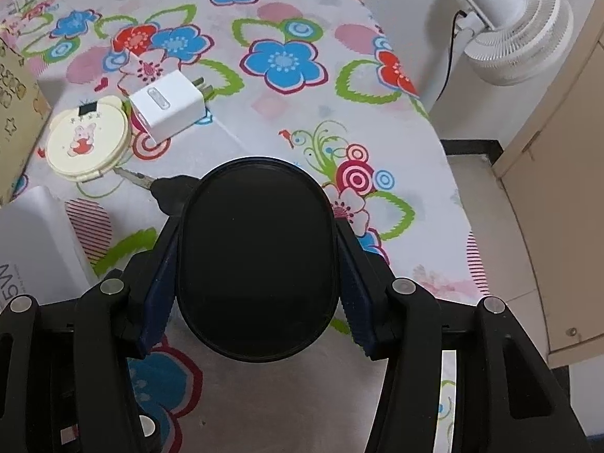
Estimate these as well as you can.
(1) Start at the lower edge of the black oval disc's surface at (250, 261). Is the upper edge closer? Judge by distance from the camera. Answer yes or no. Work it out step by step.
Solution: Normal (right, down, forward): (0.12, -0.35, -0.93)
Result: no
